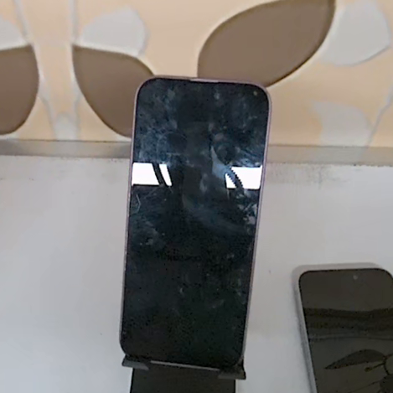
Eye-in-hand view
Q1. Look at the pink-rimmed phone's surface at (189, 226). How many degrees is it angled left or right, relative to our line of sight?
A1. 1 deg left

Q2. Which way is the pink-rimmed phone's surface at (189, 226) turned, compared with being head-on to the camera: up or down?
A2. down

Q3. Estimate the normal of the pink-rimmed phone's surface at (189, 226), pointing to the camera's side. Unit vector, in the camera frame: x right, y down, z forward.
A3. x=0.00, y=0.11, z=-0.99

